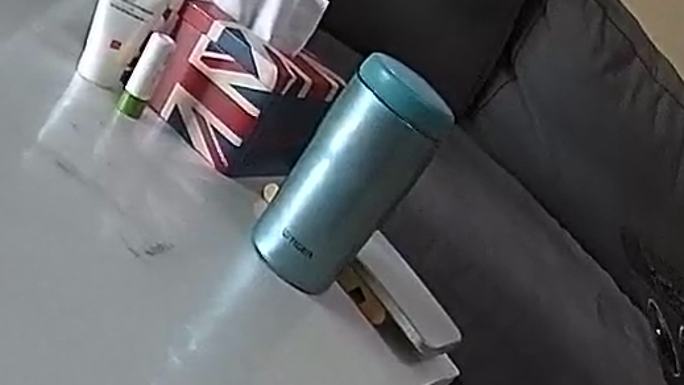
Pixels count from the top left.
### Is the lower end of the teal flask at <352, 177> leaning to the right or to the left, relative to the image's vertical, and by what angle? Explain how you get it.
Ends: lower <279, 275>; upper <420, 77>
Result: 35 degrees to the left.

